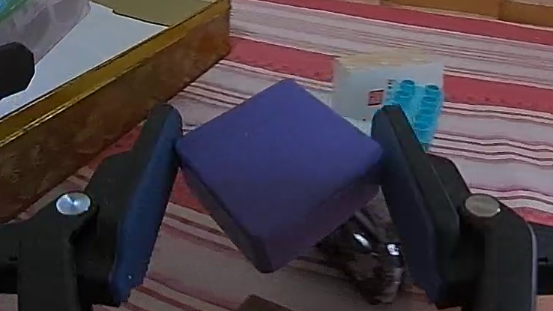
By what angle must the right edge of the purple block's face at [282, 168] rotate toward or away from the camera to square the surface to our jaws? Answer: turn it away from the camera by 4°
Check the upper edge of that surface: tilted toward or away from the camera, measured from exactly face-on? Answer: away from the camera
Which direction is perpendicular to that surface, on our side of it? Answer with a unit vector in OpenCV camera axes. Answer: x=-0.06, y=-0.58, z=-0.81
